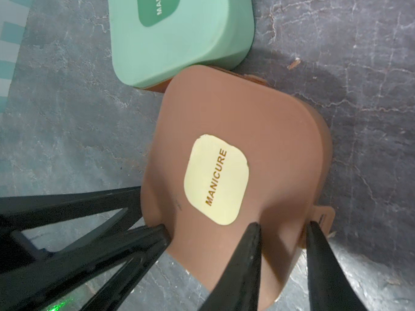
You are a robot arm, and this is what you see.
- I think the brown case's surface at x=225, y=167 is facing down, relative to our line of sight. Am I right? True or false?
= true
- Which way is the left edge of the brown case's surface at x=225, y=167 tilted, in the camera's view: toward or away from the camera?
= away
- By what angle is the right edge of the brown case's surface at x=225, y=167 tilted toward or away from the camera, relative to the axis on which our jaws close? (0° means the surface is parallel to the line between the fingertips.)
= 22 deg toward
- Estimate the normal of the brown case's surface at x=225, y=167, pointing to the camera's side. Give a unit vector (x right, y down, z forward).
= (-0.68, 0.08, -0.73)
